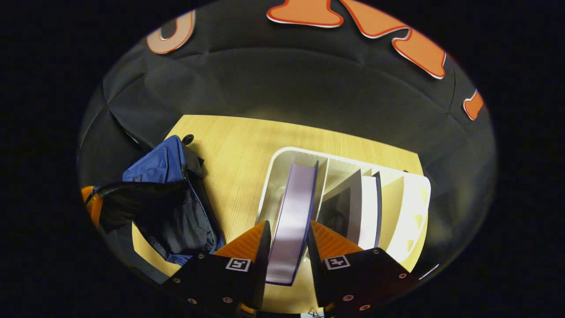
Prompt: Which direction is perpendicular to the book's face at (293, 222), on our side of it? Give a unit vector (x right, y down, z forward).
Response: x=0.05, y=-0.50, z=-0.86

